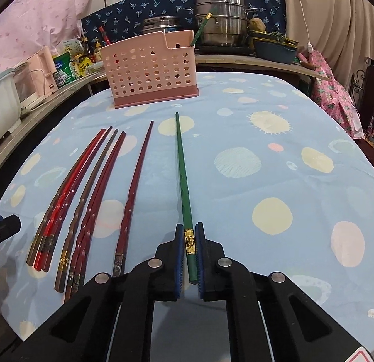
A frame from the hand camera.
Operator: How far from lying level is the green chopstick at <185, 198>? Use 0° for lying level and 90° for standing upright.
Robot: 2°
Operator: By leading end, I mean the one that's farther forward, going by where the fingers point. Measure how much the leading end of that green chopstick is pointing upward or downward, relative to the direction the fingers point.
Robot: 32° upward
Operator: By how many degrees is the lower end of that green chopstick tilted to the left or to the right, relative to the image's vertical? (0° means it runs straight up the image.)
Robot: 6° to the right
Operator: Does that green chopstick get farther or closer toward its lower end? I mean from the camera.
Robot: closer
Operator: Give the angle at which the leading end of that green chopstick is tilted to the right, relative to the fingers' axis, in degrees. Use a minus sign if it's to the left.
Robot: -7
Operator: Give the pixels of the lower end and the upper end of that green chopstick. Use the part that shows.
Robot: <194, 284> and <176, 112>
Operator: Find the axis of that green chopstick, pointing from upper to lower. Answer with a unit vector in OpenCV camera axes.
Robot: (0.09, 0.71, -0.70)
